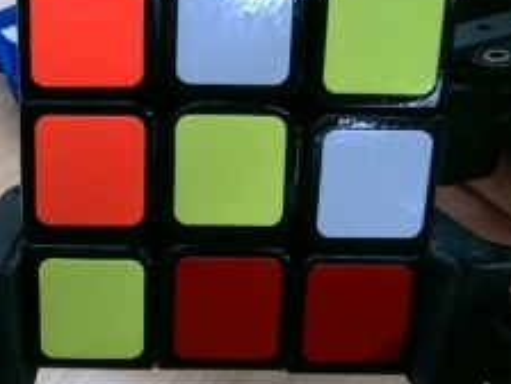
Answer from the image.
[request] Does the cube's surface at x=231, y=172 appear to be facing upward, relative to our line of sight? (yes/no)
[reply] no
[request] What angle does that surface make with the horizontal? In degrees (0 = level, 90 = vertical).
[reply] 58 deg
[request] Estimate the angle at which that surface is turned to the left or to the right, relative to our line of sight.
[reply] 7 deg right
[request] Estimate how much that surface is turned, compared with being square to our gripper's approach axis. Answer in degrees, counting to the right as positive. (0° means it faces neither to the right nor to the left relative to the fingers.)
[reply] -2
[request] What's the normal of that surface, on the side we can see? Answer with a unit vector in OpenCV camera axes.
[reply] [0.16, 0.21, -0.96]
